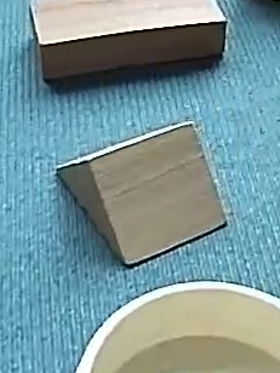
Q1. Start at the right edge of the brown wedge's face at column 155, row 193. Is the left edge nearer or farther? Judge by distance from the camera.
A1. Nearer.

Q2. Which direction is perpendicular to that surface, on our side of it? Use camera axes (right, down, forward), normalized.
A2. x=0.36, y=-0.07, z=-0.93

